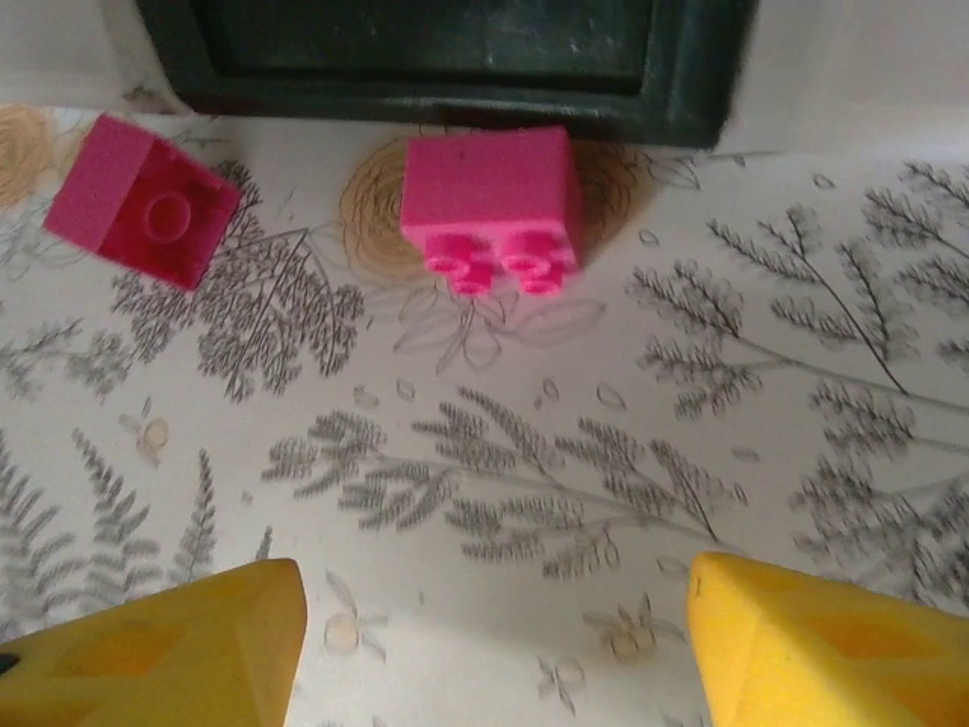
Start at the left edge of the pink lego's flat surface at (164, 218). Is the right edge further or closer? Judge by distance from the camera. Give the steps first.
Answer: Normal (right, down, forward): x=0.87, y=0.42, z=-0.28
Result: Further.
